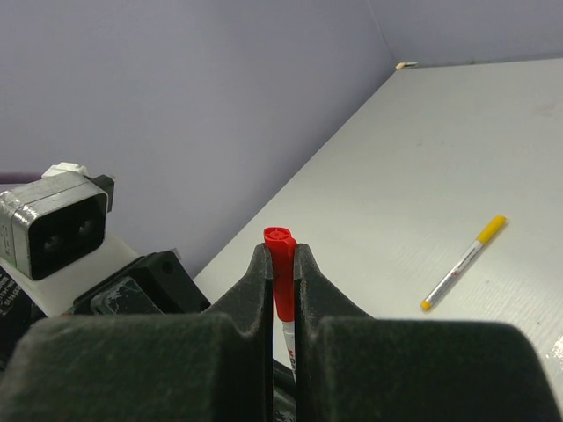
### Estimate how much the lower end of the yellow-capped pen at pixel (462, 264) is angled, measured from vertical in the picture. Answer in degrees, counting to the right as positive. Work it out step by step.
Ends: lower (423, 310); upper (502, 215)
Result: -40

